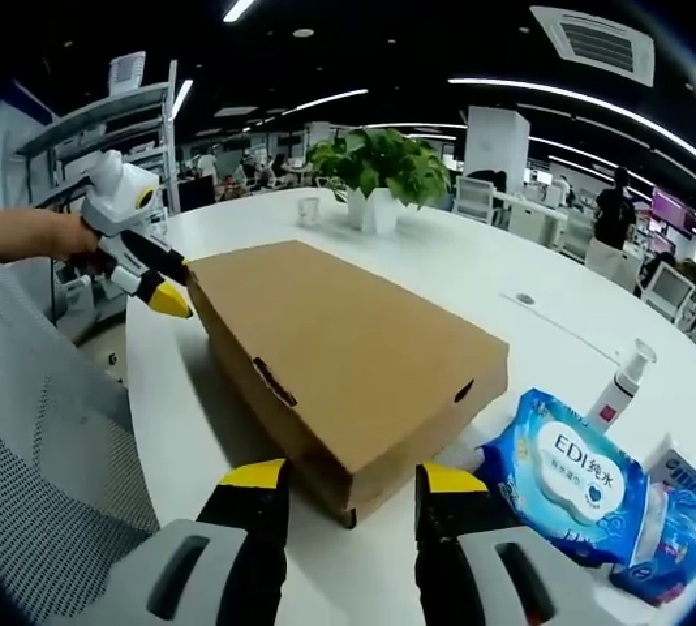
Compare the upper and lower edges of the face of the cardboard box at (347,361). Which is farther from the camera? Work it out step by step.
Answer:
Normal (right, down, forward): (0.04, -0.86, -0.51)
Result: upper
